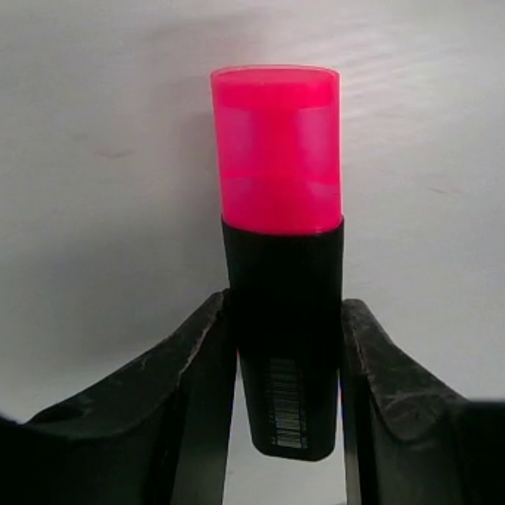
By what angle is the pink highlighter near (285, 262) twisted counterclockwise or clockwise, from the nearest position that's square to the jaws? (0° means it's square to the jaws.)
2° counterclockwise
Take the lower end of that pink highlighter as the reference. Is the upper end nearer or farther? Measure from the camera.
nearer
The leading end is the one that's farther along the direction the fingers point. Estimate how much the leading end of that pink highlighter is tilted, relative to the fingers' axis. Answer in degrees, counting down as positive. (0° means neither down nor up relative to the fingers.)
-69
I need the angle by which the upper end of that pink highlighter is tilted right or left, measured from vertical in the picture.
4° left
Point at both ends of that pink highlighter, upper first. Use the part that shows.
(273, 65) and (299, 461)
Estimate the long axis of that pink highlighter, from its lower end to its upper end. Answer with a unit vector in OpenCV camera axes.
(-0.08, -0.86, -0.50)
